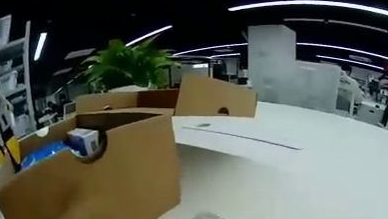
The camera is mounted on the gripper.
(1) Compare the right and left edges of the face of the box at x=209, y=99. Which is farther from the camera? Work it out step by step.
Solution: Normal (right, down, forward): x=0.74, y=0.12, z=-0.67
Result: the right edge
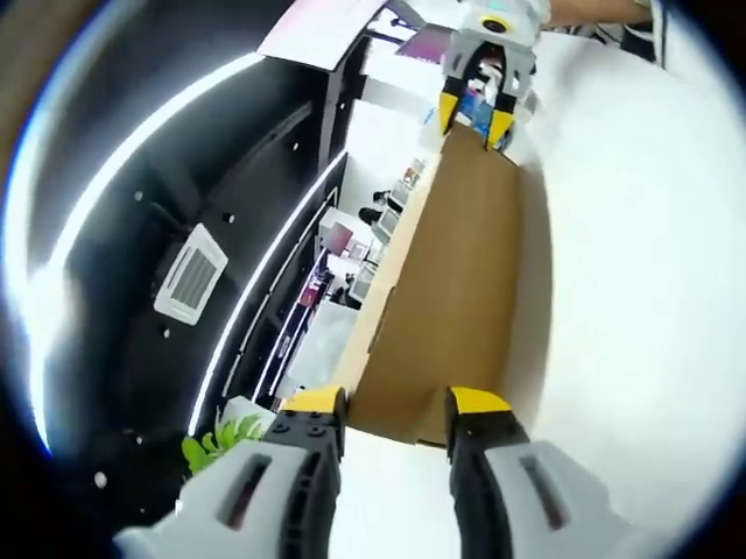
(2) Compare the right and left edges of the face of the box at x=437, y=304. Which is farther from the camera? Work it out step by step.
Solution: Normal (right, down, forward): x=0.31, y=-0.30, z=-0.90
Result: the right edge
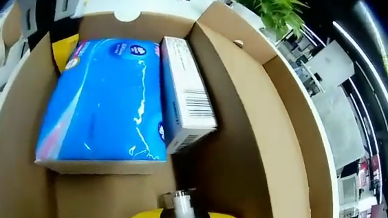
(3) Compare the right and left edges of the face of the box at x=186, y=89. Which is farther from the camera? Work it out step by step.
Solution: Normal (right, down, forward): x=0.35, y=-0.55, z=-0.76
Result: the right edge
